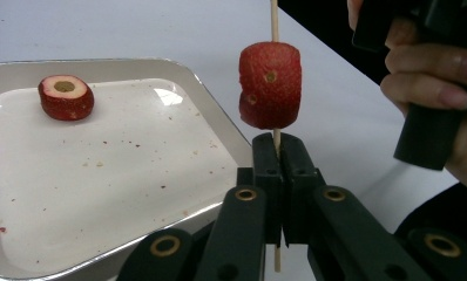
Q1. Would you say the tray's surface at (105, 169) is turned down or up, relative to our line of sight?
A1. up

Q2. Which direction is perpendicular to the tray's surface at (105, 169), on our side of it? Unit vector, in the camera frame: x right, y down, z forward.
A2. (0.29, -0.66, -0.69)

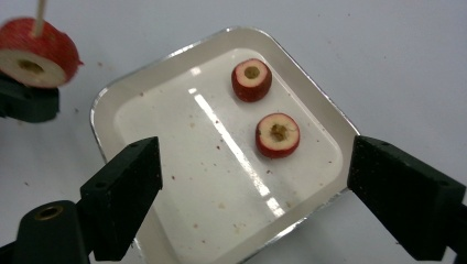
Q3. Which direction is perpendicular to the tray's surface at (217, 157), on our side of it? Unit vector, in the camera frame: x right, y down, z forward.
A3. (-0.03, -0.42, -0.91)

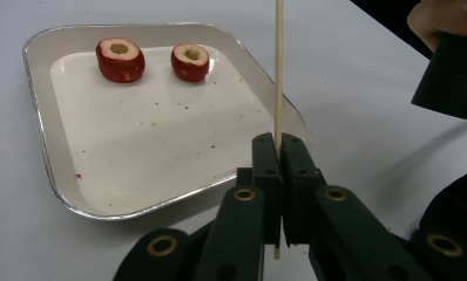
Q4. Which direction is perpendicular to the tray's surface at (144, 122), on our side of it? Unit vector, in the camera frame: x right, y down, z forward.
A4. (0.23, -0.60, -0.76)

